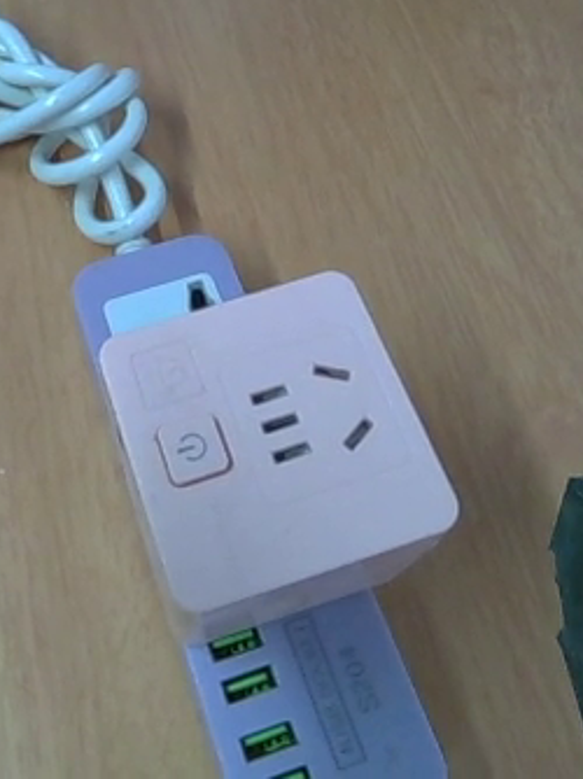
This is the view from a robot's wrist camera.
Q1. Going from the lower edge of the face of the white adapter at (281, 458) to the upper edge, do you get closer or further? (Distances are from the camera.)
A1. further

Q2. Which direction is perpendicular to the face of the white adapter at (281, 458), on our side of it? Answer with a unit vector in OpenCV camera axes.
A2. x=0.12, y=-0.34, z=-0.93

